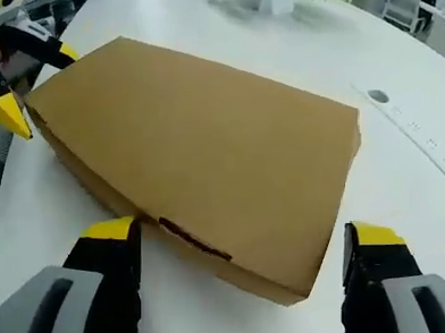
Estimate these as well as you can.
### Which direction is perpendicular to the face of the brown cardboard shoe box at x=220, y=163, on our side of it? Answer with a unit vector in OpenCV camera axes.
(-0.01, -0.61, -0.79)

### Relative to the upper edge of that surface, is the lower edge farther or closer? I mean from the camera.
Closer

